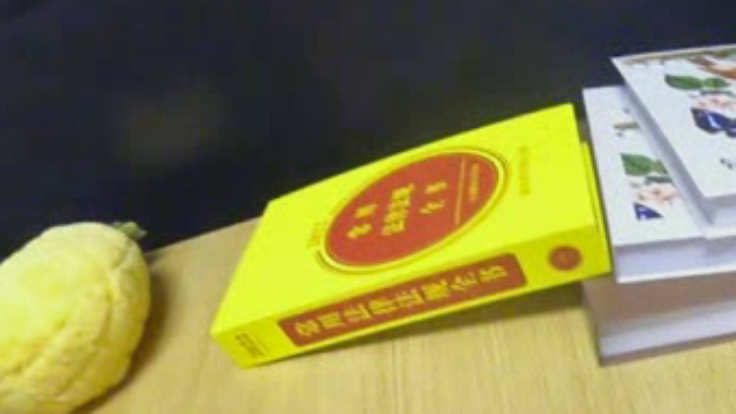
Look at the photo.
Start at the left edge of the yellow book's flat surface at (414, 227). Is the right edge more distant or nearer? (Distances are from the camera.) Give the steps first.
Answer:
Normal (right, down, forward): (-0.46, -0.78, -0.43)
Result: nearer
